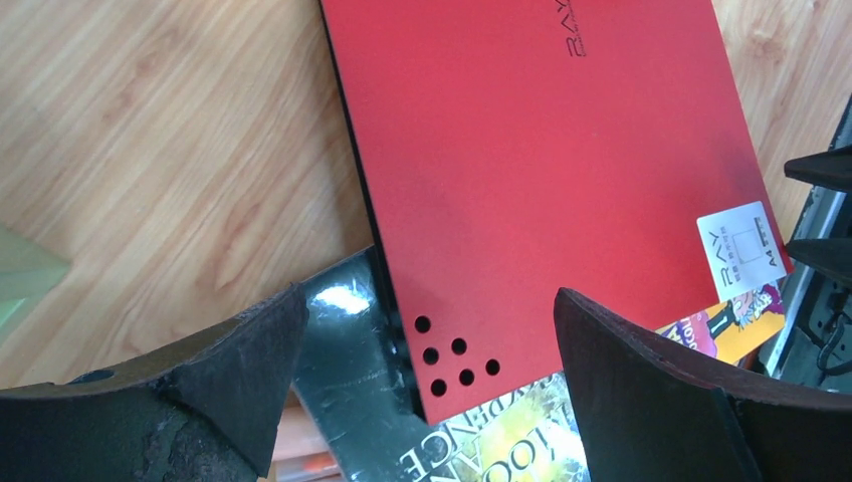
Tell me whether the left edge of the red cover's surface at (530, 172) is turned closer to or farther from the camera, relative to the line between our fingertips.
Closer to the camera
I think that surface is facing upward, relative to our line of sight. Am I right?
Yes
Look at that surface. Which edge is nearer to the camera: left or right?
The left edge
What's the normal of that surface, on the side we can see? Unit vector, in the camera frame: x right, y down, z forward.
[0.34, -0.17, -0.92]
